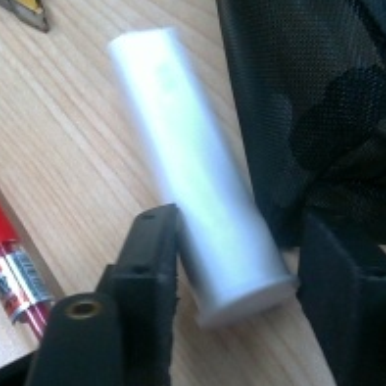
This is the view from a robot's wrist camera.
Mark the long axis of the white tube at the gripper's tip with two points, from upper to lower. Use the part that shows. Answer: (131, 31) and (258, 312)
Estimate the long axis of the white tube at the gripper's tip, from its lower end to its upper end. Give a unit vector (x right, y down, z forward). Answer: (-0.37, -0.85, 0.38)
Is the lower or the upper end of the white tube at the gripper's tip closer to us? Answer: lower
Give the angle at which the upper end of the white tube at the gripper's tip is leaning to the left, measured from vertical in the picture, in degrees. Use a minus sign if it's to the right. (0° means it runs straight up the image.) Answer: 24
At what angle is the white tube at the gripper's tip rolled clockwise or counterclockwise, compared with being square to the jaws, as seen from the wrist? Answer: 28 deg CCW
